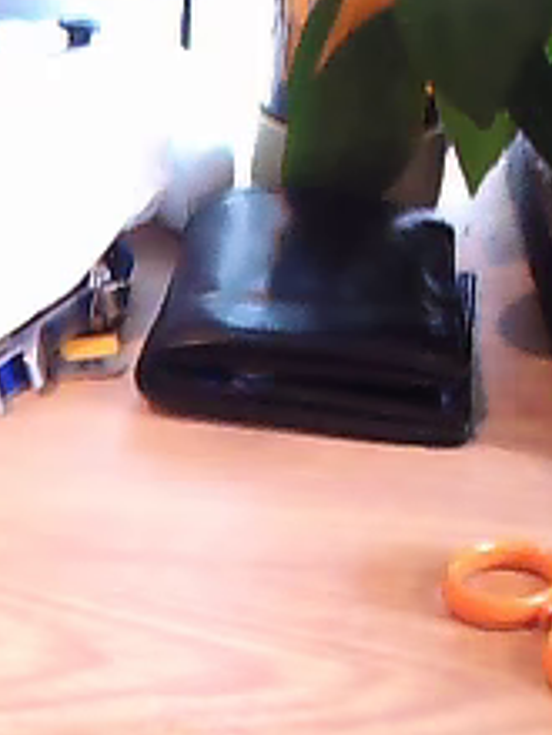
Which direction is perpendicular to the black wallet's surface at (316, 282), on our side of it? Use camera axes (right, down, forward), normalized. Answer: (0.11, -0.84, -0.52)
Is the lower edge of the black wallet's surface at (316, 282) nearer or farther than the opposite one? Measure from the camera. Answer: nearer
